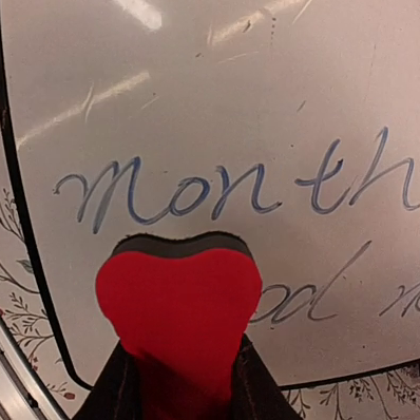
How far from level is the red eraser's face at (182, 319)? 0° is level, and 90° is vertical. 25°
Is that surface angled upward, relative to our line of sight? No
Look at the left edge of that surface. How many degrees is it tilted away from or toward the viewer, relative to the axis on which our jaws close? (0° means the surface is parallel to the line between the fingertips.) 1° away
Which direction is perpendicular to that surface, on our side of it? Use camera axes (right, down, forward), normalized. x=0.06, y=0.16, z=-0.99
